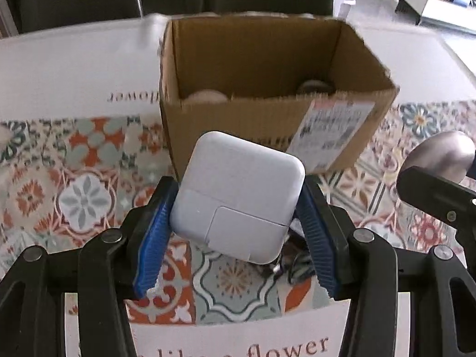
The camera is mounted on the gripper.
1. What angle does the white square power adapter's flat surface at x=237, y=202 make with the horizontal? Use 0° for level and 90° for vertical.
23°
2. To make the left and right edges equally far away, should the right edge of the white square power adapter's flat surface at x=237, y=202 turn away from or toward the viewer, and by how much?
0°
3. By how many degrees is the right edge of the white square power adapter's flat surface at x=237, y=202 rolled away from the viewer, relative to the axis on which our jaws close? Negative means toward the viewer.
-1
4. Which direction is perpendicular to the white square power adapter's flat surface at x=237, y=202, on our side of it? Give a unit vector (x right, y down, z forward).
[0.00, -0.08, -1.00]
